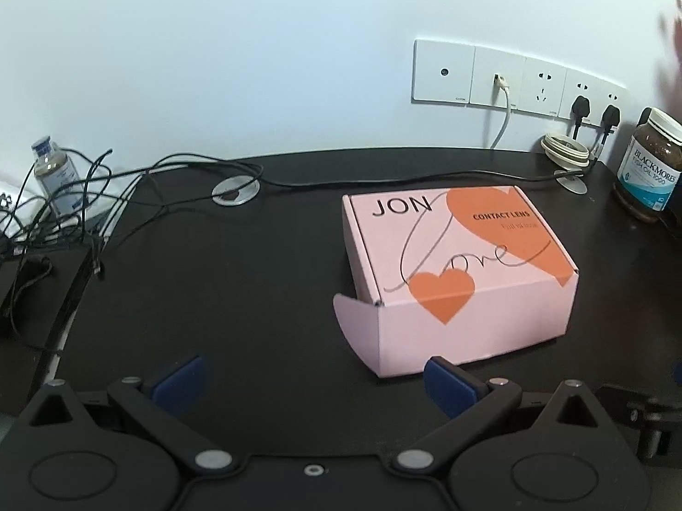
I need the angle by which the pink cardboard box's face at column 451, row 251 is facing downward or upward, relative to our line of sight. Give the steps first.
Normal (right, down, forward): [-0.01, -0.69, -0.72]
Result: Up by 46 degrees
